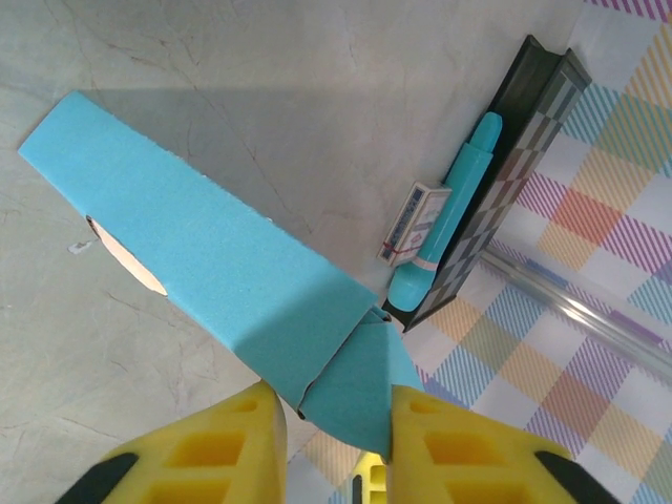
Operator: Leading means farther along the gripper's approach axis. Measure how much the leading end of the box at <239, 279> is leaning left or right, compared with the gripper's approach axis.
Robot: 51° left.
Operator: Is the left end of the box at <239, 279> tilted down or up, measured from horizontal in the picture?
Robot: Up.
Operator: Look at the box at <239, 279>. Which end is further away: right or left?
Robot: The left end.
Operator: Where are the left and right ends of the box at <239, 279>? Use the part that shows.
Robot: <39, 120> and <415, 418>
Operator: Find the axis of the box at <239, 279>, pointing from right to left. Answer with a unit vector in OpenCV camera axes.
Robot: [-0.76, -0.50, 0.42]
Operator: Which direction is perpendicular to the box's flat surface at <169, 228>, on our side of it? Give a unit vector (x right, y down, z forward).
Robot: [-0.23, -0.40, -0.89]
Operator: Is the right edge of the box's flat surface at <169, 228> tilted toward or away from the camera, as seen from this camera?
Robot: Toward the camera.
